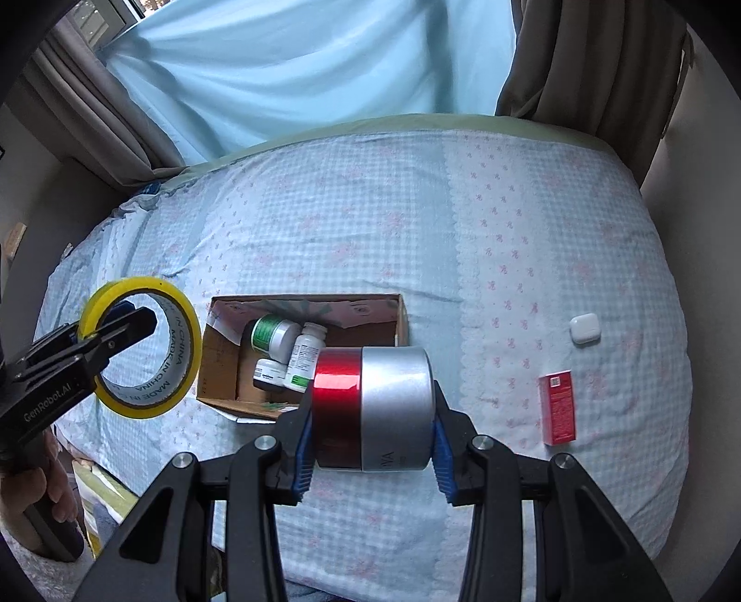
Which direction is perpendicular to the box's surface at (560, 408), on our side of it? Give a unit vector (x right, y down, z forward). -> x=-0.30, y=-0.33, z=-0.90
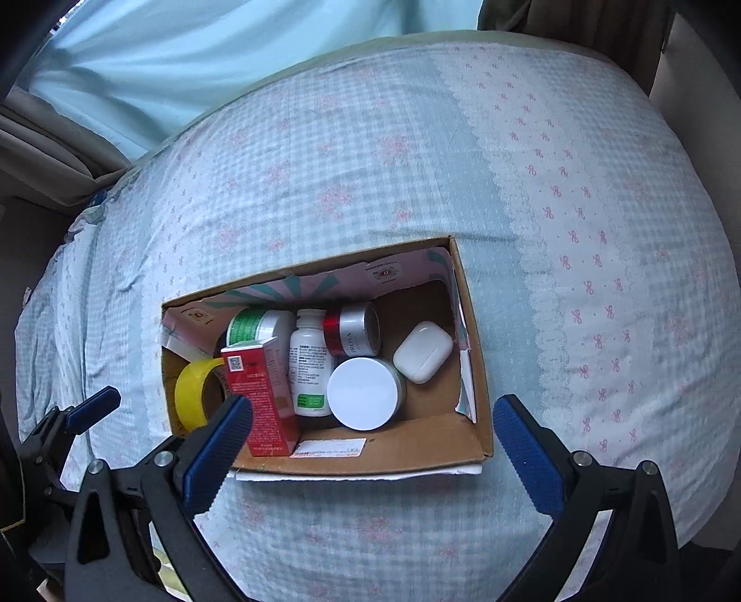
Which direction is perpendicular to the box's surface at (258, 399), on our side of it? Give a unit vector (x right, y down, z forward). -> x=0.01, y=0.05, z=-1.00
